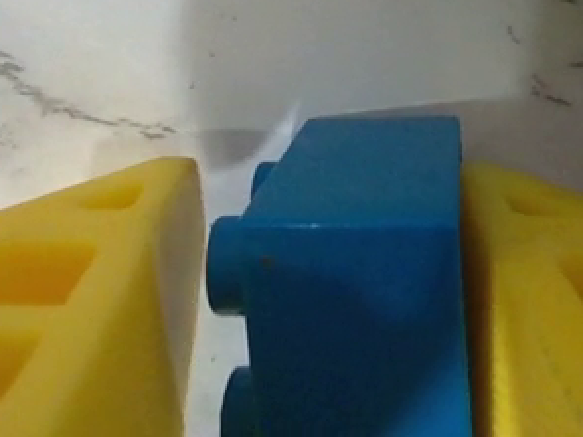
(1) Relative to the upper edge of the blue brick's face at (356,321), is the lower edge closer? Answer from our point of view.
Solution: no
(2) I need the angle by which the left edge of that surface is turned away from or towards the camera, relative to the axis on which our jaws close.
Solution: 4 degrees away
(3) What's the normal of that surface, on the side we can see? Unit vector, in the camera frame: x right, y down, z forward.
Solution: [-0.12, 0.48, -0.87]
